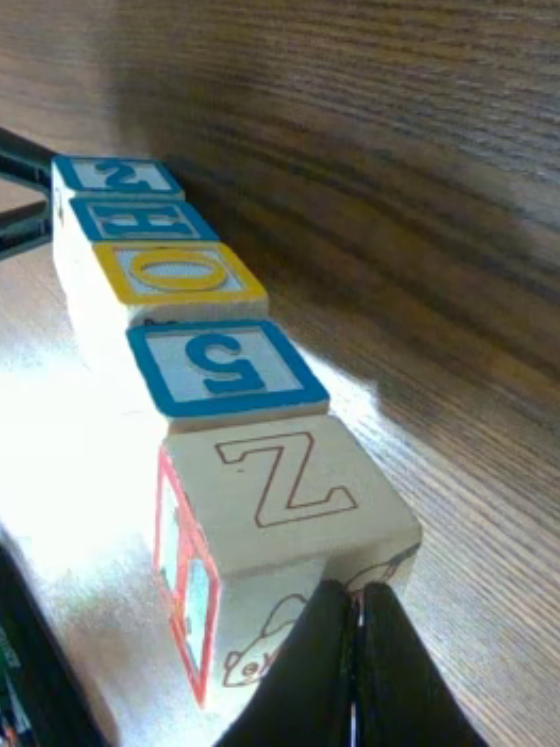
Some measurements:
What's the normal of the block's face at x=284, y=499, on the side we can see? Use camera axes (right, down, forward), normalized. [0.13, -0.84, -0.53]
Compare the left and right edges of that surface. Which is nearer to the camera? left
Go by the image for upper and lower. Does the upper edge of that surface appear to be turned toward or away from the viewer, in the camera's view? away
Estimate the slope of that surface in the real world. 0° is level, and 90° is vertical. 88°
